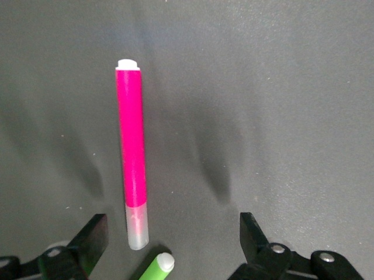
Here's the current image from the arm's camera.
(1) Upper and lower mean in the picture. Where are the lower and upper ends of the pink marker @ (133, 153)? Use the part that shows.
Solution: (139, 249) and (127, 59)
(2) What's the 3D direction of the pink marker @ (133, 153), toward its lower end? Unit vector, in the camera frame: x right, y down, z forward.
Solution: x=-0.02, y=0.96, z=0.30
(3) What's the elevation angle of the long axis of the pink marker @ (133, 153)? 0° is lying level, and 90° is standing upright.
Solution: 3 deg.
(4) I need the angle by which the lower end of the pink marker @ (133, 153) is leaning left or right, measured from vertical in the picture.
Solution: 4 deg right.
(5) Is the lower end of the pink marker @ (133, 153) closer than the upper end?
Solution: No.
